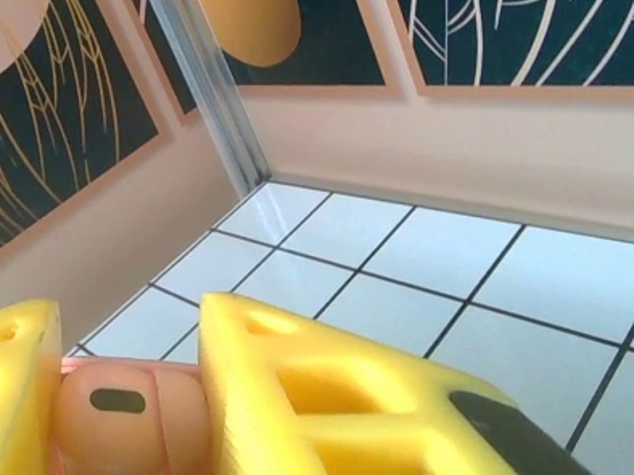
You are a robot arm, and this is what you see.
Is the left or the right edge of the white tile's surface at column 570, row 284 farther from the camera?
Left
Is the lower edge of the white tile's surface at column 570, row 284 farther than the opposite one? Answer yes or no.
No
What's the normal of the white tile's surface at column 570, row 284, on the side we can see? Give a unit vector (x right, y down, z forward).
(-0.30, -0.77, -0.56)
